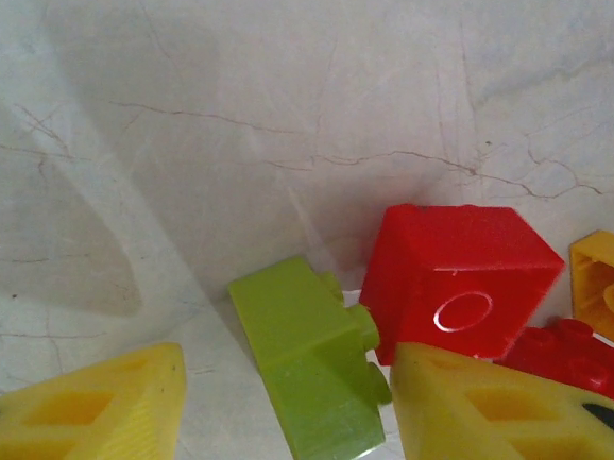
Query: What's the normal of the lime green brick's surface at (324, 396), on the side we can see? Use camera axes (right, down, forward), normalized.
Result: (0.35, 0.30, -0.89)
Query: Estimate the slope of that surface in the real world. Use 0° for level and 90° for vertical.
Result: 2°
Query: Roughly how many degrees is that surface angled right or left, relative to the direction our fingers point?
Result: 18° right
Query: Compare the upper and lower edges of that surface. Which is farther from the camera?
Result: the lower edge
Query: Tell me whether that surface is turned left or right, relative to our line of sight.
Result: right
